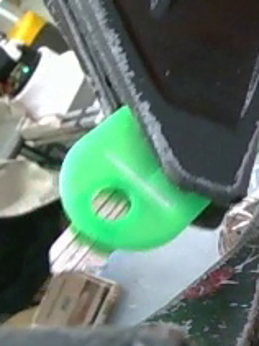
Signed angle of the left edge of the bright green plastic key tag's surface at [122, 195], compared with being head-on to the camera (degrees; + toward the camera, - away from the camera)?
8
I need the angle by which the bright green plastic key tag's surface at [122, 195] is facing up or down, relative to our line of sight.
21° up
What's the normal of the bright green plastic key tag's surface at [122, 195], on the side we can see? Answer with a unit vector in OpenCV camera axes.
(0.13, -0.39, -0.91)
